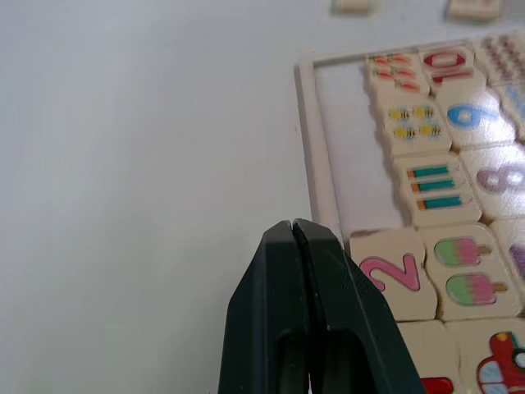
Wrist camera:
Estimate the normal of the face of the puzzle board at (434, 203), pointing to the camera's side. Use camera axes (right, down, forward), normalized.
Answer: (-0.20, -0.51, -0.83)
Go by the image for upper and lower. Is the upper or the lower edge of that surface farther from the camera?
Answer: Upper
